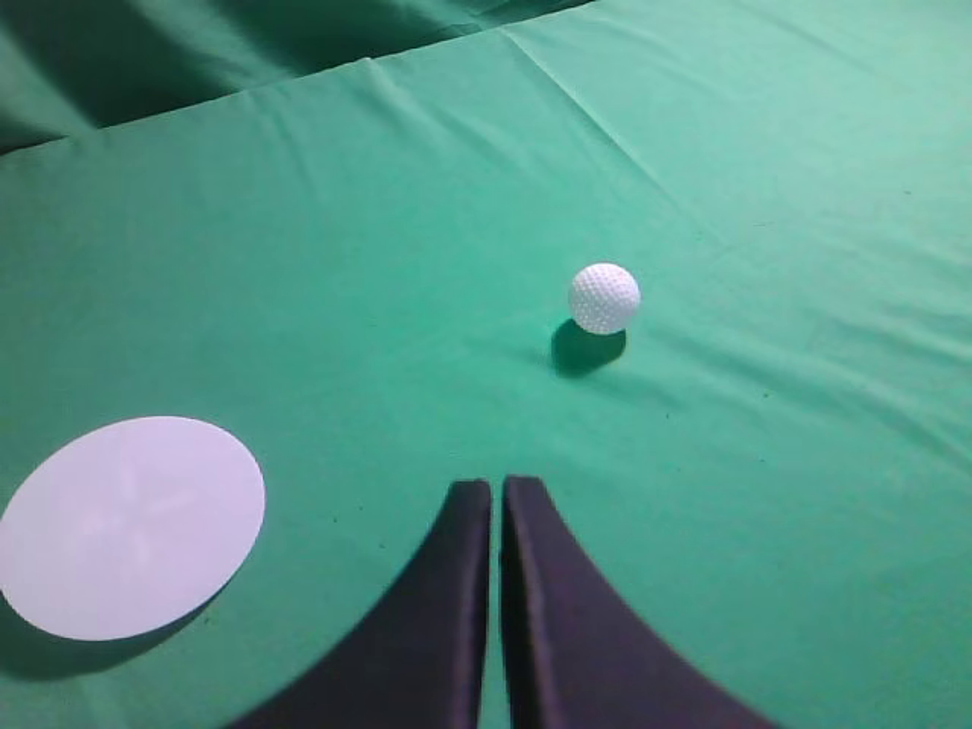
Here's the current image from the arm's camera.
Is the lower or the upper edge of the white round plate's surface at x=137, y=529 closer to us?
The lower edge

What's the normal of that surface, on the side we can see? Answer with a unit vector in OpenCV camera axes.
[0.04, -0.67, -0.75]

